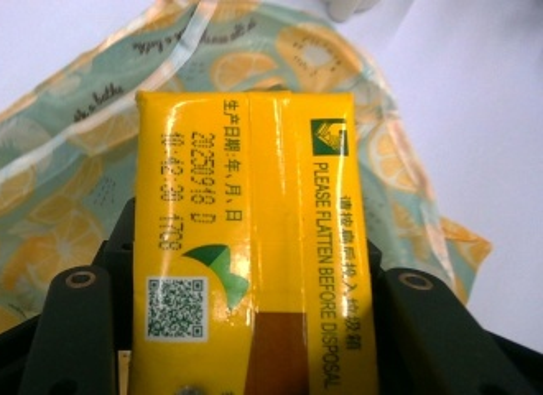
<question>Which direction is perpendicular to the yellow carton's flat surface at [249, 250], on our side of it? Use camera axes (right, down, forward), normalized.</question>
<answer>(0.25, -0.22, -0.94)</answer>
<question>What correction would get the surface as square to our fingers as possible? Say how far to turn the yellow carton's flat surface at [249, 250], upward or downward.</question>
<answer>turn it down by 30°</answer>
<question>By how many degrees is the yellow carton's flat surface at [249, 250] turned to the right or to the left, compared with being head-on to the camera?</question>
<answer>right by 11°</answer>
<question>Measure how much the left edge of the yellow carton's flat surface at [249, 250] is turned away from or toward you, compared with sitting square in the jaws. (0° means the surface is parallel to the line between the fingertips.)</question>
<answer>toward by 3°</answer>
